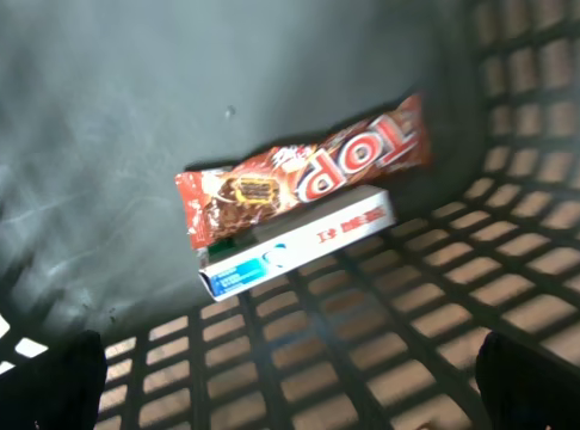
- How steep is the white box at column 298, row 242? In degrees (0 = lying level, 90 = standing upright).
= 4 deg.
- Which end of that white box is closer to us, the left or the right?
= Left.
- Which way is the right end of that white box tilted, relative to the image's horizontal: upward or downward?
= Up.
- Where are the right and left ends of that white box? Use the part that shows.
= column 389, row 196 and column 206, row 288
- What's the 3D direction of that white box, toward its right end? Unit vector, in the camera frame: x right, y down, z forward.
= x=0.89, y=-0.43, z=0.16
